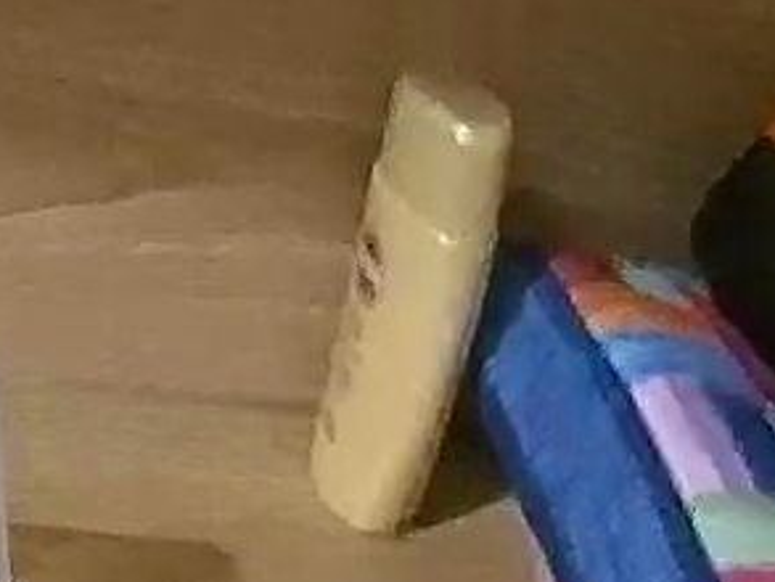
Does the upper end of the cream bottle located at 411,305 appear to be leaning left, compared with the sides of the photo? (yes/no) No.
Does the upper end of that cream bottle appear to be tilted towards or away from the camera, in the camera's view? Towards.
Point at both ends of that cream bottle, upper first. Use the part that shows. 455,81 and 355,527
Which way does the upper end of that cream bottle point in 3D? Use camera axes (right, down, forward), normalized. [0.23, -0.88, -0.43]
